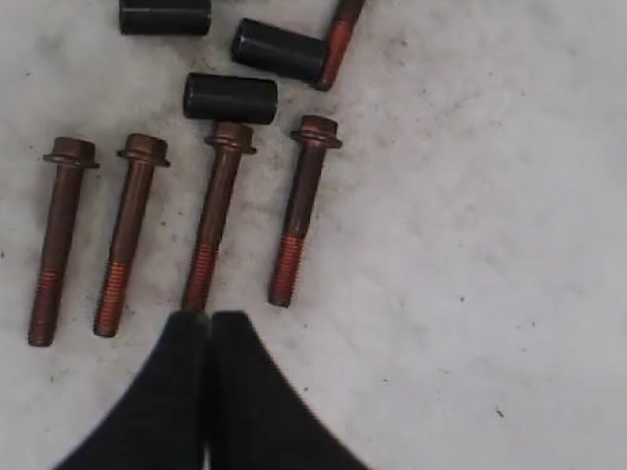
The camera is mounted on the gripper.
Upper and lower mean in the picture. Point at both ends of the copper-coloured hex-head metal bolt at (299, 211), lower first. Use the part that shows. (278, 306) and (322, 116)
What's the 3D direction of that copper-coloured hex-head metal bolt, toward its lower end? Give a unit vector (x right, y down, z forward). x=-0.23, y=0.97, z=-0.02
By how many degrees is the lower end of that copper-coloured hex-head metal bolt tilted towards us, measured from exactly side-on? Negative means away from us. 3
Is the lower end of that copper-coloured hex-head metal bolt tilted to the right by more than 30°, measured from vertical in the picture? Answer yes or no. no
